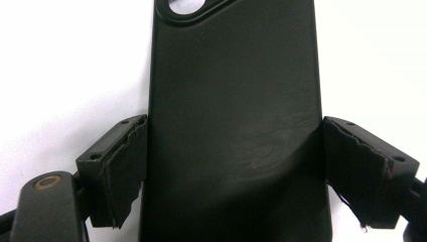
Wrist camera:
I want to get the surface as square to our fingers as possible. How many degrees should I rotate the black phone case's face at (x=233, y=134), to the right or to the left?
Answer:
Turn it right by 2°
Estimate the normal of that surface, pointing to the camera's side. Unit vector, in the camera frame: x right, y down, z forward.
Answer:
[-0.03, -0.11, -0.99]
